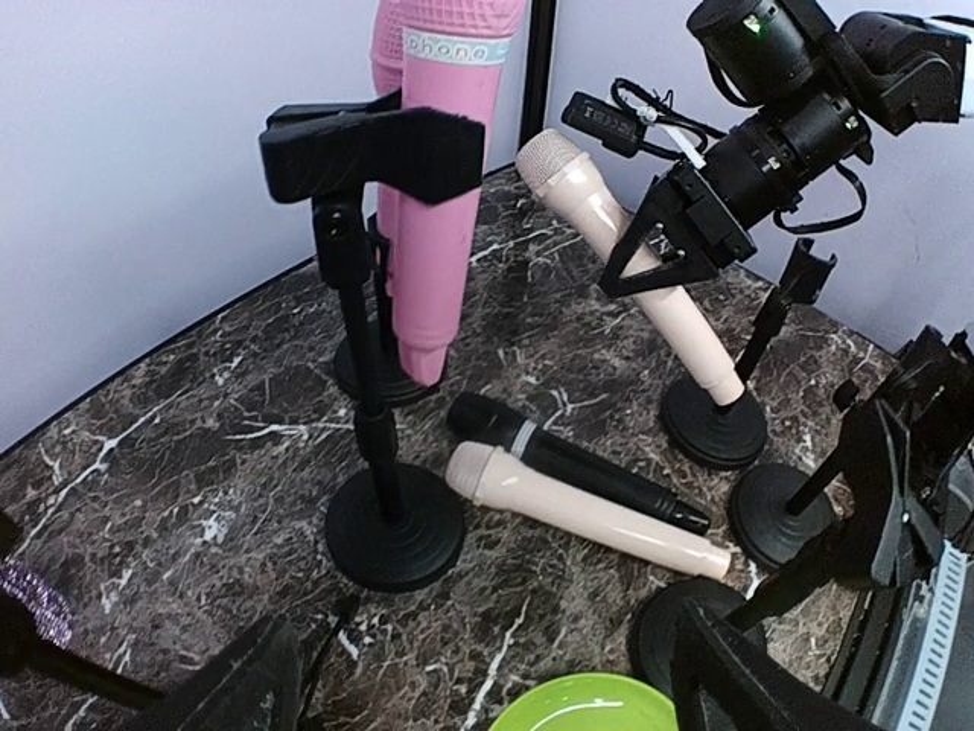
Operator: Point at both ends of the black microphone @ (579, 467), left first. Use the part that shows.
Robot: (452, 403) and (708, 528)
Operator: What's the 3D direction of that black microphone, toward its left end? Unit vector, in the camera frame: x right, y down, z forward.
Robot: [-0.88, -0.42, 0.22]
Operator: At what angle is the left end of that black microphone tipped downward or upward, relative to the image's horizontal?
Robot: 26 degrees upward.
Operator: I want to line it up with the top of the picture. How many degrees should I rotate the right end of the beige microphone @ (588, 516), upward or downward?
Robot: Turn it 22 degrees upward.
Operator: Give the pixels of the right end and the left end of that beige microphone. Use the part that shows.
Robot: (728, 568) and (450, 459)
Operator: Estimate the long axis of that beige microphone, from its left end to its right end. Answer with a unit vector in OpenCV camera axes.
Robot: [0.92, 0.37, -0.14]
